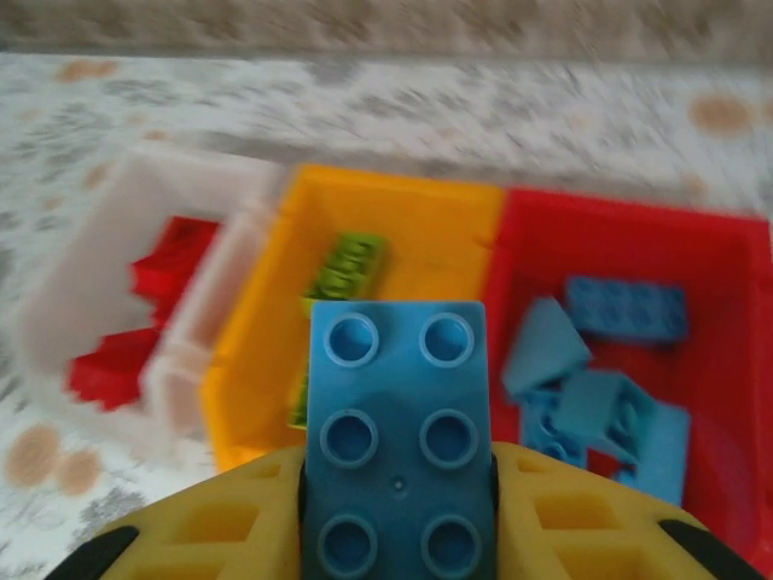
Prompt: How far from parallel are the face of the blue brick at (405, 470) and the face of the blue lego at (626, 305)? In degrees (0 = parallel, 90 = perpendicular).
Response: 13 degrees

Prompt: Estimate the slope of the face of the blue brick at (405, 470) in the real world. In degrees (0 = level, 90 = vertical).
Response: 16 degrees

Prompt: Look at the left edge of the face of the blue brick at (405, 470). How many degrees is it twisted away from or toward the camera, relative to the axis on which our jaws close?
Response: 0 degrees

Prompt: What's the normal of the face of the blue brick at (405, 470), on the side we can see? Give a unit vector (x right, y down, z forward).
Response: (-0.01, -0.25, -0.97)

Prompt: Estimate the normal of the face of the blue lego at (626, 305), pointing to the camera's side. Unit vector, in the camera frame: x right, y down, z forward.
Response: (-0.21, -0.35, -0.91)

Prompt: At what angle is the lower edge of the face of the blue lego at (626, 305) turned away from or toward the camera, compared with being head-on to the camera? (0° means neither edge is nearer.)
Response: Toward by 19 degrees

